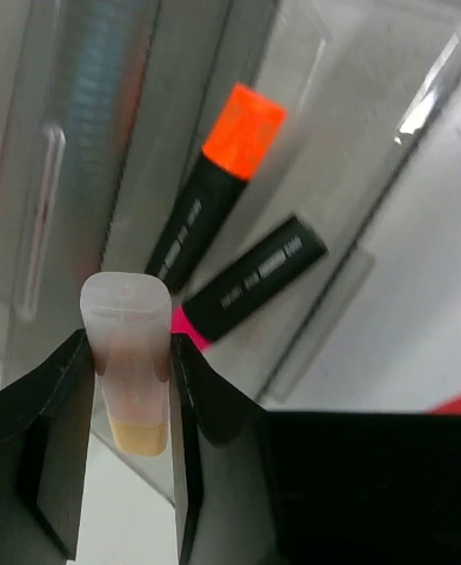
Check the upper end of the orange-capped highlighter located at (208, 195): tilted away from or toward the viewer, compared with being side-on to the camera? toward
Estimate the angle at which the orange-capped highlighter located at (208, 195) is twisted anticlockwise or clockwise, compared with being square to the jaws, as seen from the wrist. 23 degrees clockwise
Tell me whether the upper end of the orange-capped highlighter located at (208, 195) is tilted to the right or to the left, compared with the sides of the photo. right
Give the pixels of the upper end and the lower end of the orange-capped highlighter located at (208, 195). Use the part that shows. (260, 93) and (161, 287)
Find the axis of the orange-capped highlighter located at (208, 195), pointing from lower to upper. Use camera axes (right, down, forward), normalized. x=0.46, y=-0.76, z=-0.45
